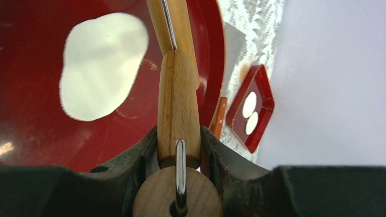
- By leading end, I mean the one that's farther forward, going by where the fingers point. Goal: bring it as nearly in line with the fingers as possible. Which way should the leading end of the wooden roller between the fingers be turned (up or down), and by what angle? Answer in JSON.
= {"turn": "up", "degrees": 1}
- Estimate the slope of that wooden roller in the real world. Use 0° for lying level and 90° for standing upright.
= 39 deg
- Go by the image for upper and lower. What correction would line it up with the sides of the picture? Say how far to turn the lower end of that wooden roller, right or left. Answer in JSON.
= {"turn": "left", "degrees": 3}
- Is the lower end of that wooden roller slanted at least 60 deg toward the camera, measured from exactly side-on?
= nope
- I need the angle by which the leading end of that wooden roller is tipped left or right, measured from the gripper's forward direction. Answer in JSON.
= {"direction": "left", "degrees": 3}
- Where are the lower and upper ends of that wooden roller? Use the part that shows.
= column 180, row 168 and column 175, row 50
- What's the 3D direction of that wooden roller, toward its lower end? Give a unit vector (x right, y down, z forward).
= (0.08, 0.76, -0.64)
